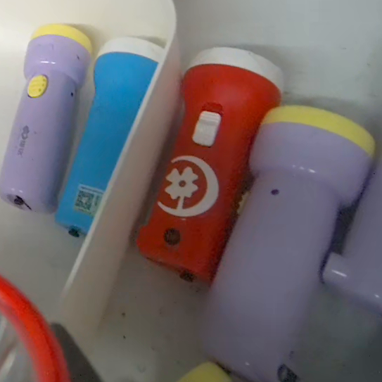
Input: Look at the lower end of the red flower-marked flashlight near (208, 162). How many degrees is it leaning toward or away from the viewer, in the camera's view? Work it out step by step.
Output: Ends: lower (176, 273); upper (240, 50)
Axis, upper to lower (right, down, forward): [-0.30, 0.92, -0.24]
Result: Toward the viewer by 18 degrees.
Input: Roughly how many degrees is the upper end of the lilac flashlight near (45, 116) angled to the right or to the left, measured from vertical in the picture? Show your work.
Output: Ends: upper (63, 24); lower (26, 209)
Result: To the right by 11 degrees.
